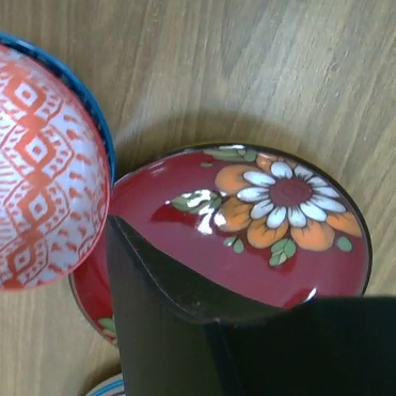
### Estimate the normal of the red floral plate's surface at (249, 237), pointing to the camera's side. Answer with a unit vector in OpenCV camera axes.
[0.09, 0.50, -0.86]

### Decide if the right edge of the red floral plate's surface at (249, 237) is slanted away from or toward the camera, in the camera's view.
away

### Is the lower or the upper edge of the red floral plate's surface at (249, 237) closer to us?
upper

